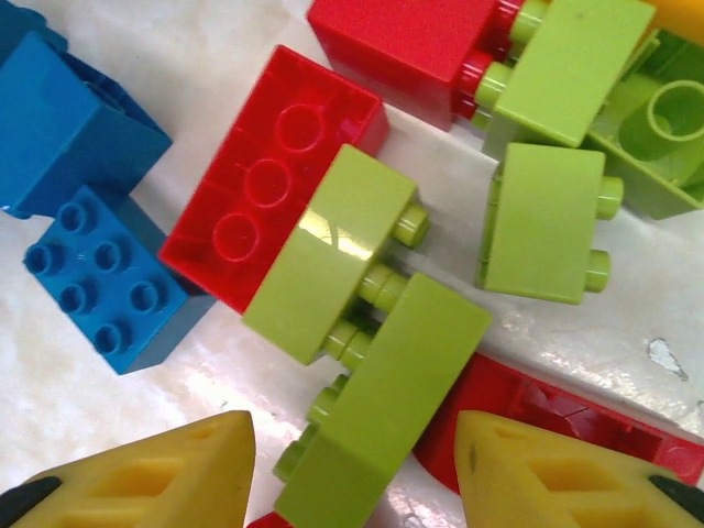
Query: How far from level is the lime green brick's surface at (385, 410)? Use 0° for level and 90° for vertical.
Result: 3 degrees
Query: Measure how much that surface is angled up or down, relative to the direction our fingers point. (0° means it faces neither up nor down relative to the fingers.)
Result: 24 degrees up
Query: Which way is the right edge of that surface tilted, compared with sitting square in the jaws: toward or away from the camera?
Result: toward
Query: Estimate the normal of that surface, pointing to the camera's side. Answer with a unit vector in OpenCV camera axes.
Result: (-0.19, 0.01, -0.98)
